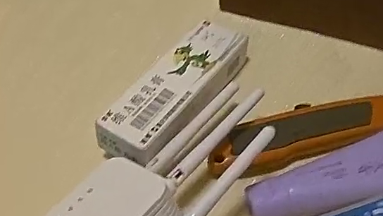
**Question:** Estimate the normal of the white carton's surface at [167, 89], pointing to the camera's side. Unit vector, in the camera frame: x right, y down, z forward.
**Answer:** [0.01, -0.67, -0.74]

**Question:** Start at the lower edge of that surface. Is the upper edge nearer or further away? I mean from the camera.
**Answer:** further away

